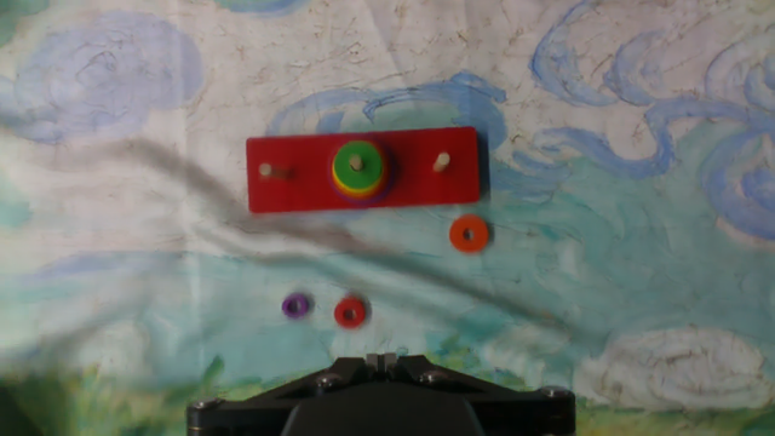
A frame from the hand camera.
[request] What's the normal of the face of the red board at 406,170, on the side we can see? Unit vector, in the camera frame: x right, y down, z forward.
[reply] (-0.04, -0.02, -1.00)
